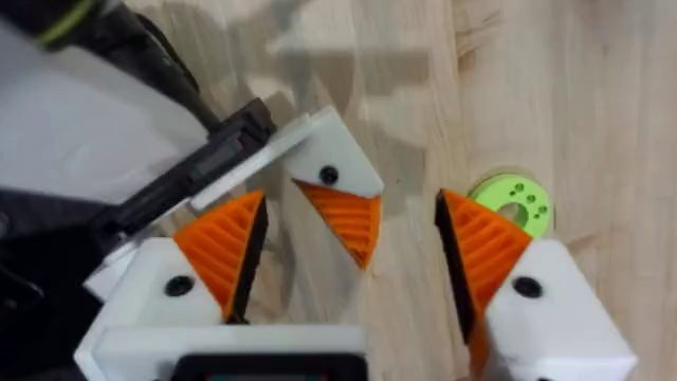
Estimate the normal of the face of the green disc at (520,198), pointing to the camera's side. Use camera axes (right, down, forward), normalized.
(0.06, 0.32, -0.95)

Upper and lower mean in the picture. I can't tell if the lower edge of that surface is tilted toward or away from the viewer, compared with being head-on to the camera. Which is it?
Away.

